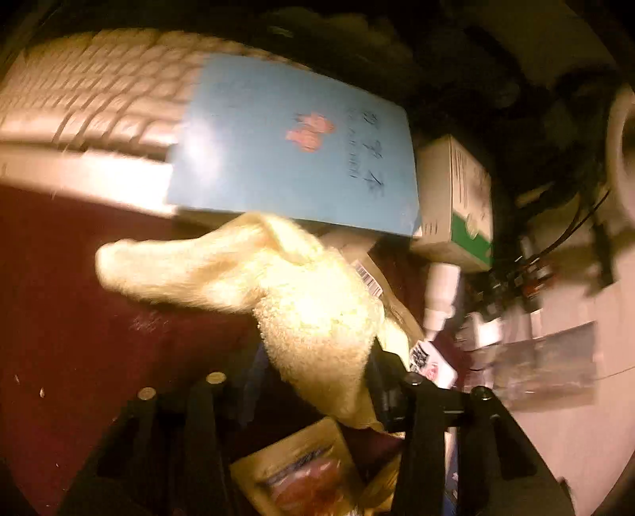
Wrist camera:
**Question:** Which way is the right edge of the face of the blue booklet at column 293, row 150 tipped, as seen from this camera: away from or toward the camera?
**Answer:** away from the camera

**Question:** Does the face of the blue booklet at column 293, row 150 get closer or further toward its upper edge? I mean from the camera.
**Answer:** further

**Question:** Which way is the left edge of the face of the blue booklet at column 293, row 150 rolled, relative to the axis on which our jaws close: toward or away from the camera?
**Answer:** toward the camera

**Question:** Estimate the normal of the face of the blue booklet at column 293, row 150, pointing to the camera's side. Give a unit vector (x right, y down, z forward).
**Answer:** [0.41, -0.10, -0.91]

